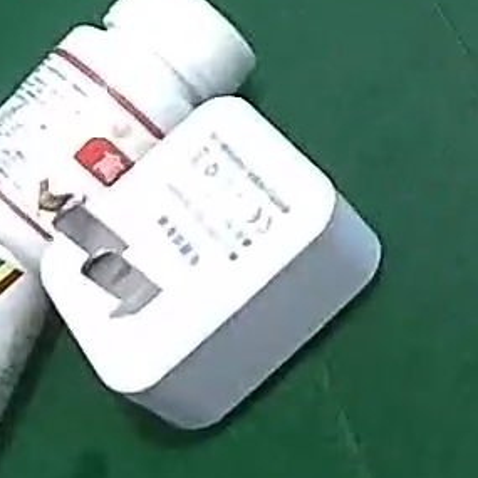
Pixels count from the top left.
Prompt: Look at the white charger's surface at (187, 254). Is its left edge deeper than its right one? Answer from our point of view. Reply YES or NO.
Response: YES

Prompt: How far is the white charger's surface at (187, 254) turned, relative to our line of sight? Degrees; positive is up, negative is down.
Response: 28

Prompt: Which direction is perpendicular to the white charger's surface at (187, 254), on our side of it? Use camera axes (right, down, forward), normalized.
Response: (-0.46, -0.41, -0.79)

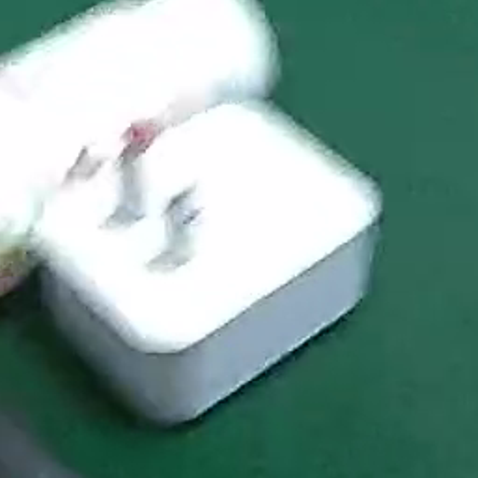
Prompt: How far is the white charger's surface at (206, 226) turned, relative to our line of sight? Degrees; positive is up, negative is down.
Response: 41

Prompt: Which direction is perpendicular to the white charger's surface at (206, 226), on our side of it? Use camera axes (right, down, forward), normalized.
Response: (0.02, -0.65, -0.76)

